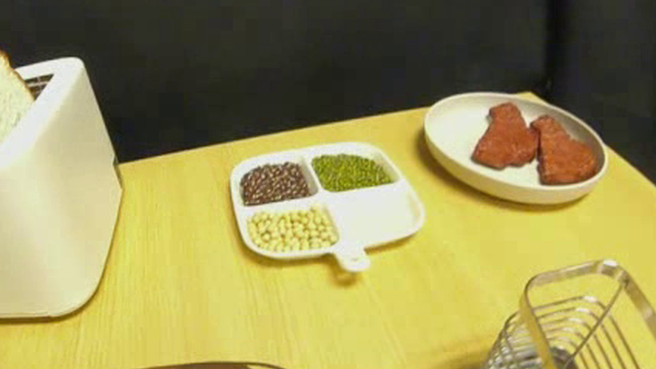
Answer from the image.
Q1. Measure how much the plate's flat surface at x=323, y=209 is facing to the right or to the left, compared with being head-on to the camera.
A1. to the left by 2°

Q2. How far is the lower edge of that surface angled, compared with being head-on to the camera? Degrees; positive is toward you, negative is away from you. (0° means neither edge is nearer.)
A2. 51

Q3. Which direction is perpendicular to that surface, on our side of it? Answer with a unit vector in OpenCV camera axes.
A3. x=-0.02, y=-0.81, z=-0.58

